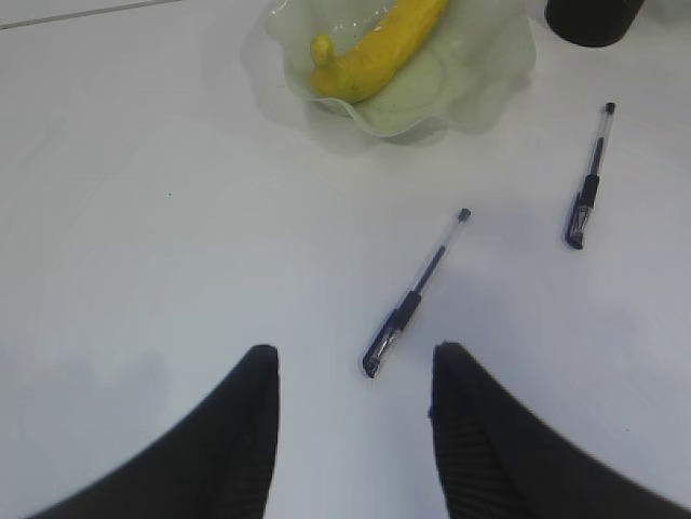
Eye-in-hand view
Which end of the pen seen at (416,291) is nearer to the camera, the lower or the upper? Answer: lower
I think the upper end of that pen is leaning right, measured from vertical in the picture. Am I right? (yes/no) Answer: yes
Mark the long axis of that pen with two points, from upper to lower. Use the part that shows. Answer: (467,209) and (365,373)
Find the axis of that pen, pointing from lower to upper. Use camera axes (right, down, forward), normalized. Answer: [0.53, -0.73, 0.43]
